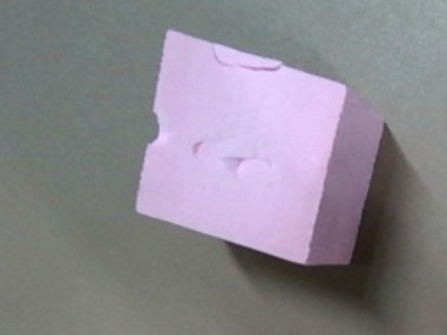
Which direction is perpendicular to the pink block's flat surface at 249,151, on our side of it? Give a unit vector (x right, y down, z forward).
[-0.42, -0.11, -0.90]
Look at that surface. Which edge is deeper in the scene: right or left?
The left edge.
